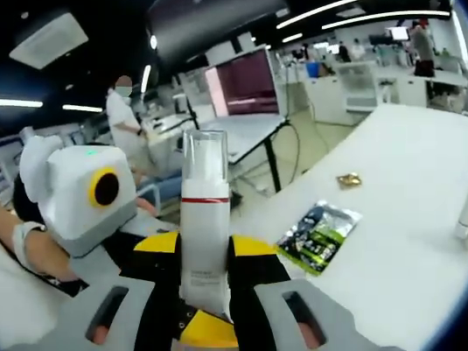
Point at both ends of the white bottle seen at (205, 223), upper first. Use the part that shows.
(207, 130) and (202, 314)

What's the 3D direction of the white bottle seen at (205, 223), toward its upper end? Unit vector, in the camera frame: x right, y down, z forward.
(0.01, -1.00, 0.00)

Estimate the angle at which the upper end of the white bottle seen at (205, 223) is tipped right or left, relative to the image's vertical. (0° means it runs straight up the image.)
1° right

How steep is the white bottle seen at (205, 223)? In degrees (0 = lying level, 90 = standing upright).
57°

